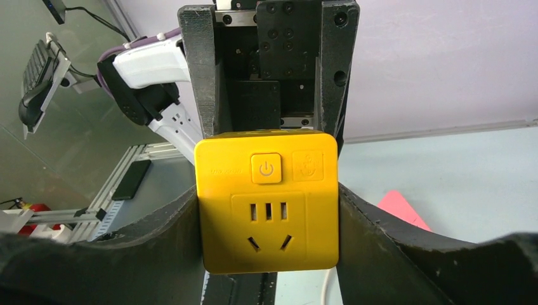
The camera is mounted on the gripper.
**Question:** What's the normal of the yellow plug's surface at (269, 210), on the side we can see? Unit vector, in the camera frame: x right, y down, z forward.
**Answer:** [0.00, 0.06, -1.00]

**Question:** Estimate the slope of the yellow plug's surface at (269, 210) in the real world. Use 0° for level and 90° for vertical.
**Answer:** 52°

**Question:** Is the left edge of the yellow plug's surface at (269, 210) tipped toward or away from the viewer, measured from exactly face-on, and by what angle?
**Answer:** 0°

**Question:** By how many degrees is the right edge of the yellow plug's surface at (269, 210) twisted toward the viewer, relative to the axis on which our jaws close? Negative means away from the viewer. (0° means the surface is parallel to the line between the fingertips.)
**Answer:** -1

